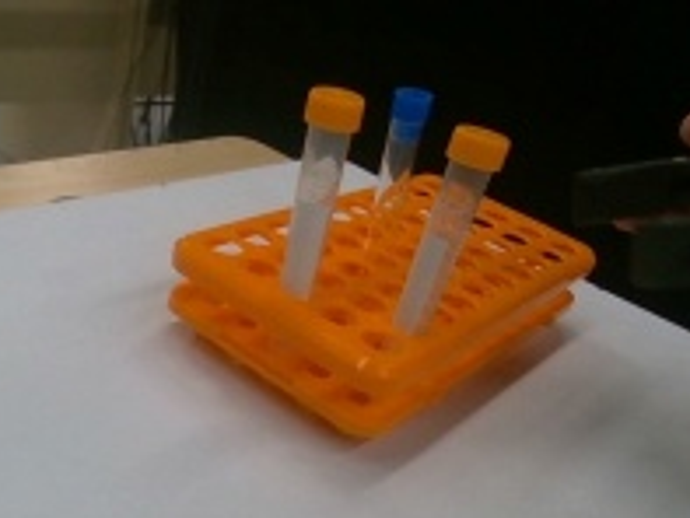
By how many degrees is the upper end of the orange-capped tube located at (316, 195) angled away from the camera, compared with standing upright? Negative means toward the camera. 0
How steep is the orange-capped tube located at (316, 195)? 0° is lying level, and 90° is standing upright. 87°
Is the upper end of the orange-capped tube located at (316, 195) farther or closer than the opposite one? closer
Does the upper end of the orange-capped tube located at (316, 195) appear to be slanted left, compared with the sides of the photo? no
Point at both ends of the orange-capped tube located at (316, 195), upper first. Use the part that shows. (340, 88) and (294, 295)
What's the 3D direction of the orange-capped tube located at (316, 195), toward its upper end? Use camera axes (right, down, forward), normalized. x=0.22, y=-0.89, z=-0.39
